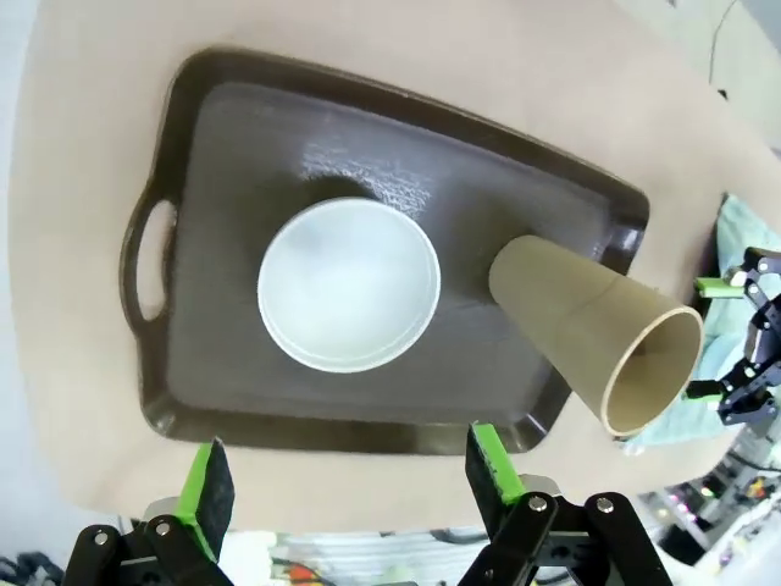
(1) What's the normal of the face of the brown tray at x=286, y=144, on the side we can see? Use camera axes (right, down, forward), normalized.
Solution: (0.27, 0.41, -0.87)
